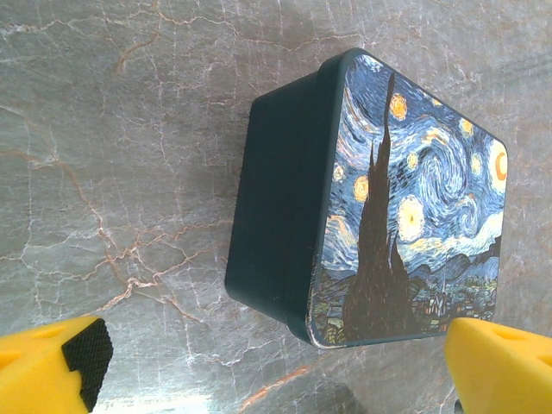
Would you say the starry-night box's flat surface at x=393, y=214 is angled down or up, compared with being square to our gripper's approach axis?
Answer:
Up
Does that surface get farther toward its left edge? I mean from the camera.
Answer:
No
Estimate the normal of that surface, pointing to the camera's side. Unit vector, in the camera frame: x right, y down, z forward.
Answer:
(0.59, 0.02, -0.81)
